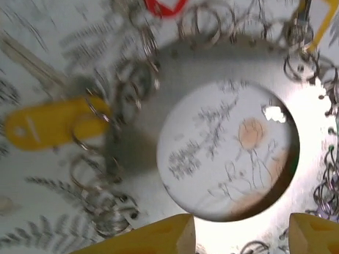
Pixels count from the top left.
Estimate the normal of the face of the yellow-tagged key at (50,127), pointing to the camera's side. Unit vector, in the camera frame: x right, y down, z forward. (0.06, 0.21, -0.98)
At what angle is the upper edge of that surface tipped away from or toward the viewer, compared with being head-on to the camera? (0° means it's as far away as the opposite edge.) toward by 13°
